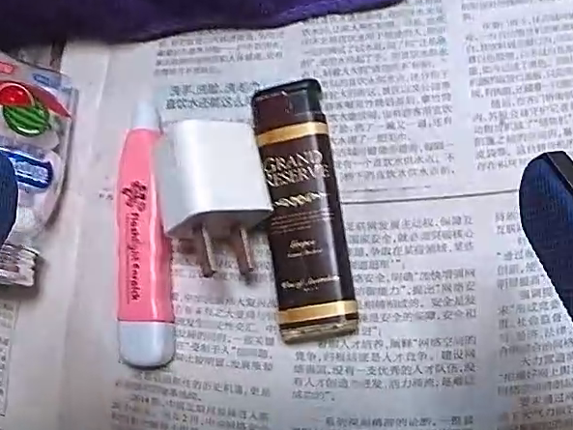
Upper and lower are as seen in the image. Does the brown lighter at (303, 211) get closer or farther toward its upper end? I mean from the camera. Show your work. Ends: upper (286, 82); lower (320, 339)
Axis, lower to upper (right, down, forward): [-0.12, -0.97, 0.23]
Result: farther
